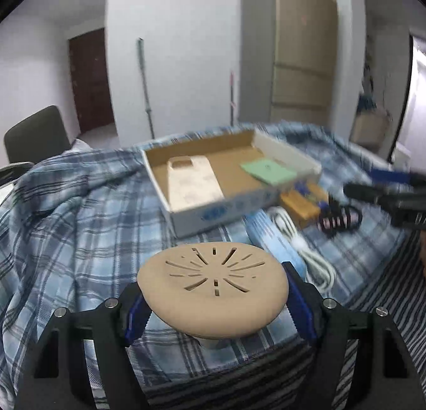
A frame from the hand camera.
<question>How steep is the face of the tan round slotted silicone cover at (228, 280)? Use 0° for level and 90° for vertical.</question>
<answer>24 degrees</answer>
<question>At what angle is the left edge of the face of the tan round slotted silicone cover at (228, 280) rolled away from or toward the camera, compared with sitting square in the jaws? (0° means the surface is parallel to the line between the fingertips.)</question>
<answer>1 degree away</answer>
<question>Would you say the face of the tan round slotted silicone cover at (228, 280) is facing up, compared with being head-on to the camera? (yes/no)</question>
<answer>yes</answer>
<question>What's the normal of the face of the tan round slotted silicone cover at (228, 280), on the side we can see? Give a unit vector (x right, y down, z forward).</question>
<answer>[-0.01, -0.96, -0.28]</answer>
